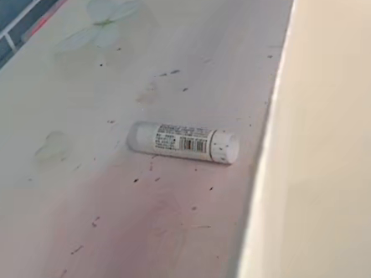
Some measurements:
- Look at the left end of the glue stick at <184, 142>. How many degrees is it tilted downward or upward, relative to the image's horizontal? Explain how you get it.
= Ends: left <127, 134>; right <240, 150>
Result: Up by 8°
